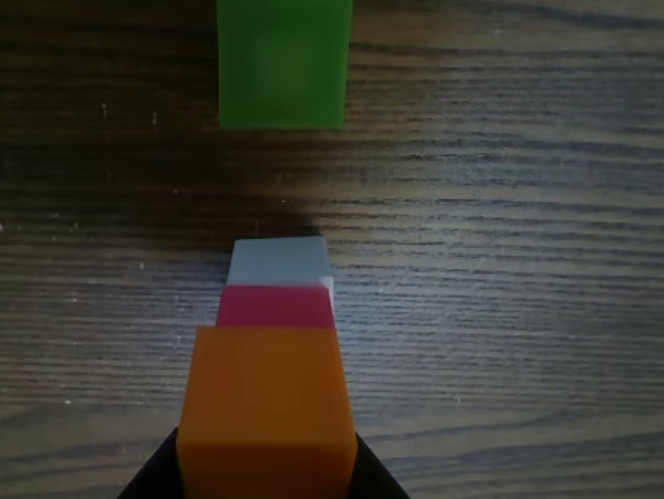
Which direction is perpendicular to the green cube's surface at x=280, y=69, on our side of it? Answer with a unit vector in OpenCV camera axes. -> x=0.12, y=0.38, z=-0.92
